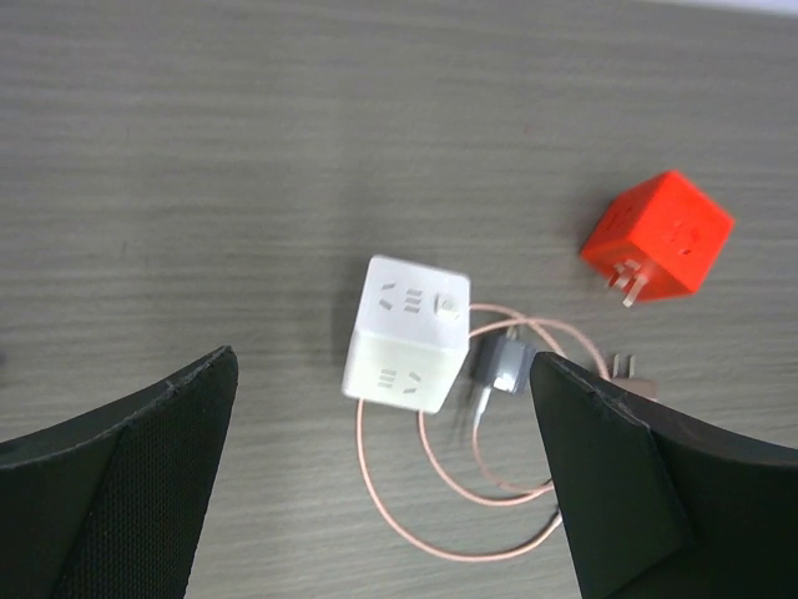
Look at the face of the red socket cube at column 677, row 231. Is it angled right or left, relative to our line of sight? Right
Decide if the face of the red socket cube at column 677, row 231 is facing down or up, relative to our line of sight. Up
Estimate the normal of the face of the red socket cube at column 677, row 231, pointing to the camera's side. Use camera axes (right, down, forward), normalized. (0.16, -0.10, -0.98)
